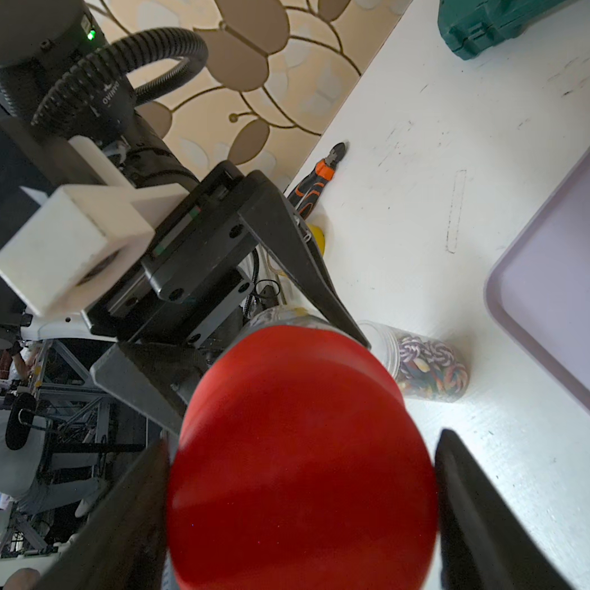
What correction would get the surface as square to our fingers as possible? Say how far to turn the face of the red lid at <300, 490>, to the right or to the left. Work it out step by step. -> Normal (right, down, forward): (-0.03, -0.07, -1.00)
Fingers: (-0.01, -0.55, 0.83)
Result: Turn it 3 deg to the right
